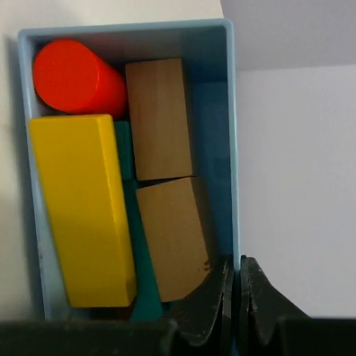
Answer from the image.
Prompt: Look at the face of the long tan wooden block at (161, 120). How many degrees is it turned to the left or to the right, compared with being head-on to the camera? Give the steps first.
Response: Normal (right, down, forward): (-0.17, -0.05, -0.98)
Result: 12° left

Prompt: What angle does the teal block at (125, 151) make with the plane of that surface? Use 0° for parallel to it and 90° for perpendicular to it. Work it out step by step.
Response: Ends: upper (121, 120); lower (128, 180)
Axis, lower to upper (right, down, forward): (-0.09, -1.00, -0.02)
Other normal: (-0.17, -0.05, -0.98)
Result: 5°

